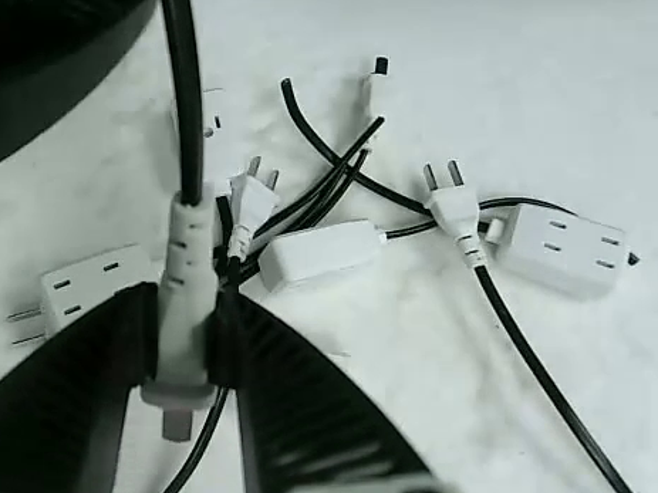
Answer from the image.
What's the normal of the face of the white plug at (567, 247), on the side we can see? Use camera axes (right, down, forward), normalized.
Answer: [0.06, -0.39, -0.92]
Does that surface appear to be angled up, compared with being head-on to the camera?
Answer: Yes
